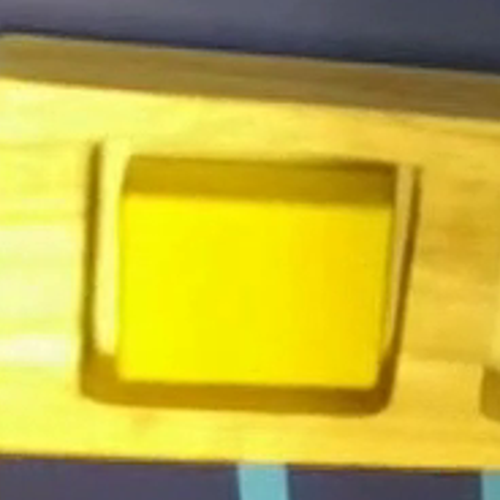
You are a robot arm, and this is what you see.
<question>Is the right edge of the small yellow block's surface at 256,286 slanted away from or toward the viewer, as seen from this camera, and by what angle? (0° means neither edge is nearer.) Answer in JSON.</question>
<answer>{"direction": "none", "degrees": 0}</answer>
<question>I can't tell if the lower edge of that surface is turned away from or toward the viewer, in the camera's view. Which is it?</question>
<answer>away</answer>
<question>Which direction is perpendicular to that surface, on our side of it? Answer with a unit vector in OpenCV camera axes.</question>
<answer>x=-0.01, y=0.60, z=-0.80</answer>
